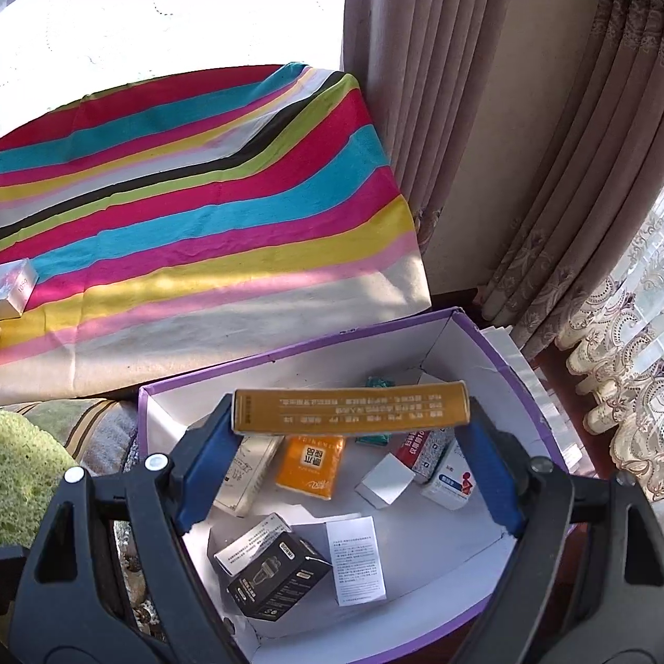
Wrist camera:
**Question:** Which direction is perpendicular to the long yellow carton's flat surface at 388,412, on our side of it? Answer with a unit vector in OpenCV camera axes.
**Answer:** [-0.08, -0.46, -0.88]

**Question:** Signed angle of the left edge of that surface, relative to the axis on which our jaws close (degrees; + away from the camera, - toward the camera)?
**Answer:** 2

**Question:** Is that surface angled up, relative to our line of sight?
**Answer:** yep

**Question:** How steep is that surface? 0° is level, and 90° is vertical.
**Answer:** 13 degrees

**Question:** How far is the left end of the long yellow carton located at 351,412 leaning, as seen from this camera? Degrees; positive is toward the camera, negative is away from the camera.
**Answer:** 0

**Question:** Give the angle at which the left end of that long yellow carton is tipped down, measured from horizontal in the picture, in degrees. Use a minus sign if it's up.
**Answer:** 2

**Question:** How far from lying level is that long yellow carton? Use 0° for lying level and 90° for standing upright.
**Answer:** 9 degrees

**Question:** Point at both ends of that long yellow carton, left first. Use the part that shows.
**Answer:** 232,411 and 470,404

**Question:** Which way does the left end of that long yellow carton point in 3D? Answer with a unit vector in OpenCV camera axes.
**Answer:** [-1.00, 0.03, 0.06]

